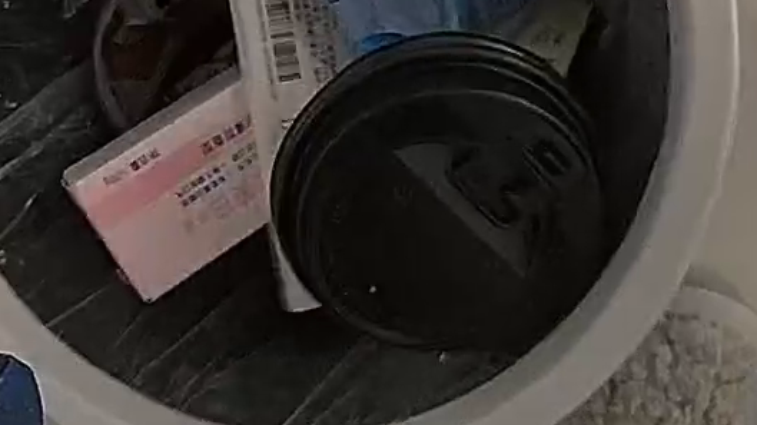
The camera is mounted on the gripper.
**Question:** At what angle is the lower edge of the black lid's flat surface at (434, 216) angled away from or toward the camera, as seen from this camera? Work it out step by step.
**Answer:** Normal (right, down, forward): [-0.02, 0.41, -0.91]
Result: away by 25 degrees

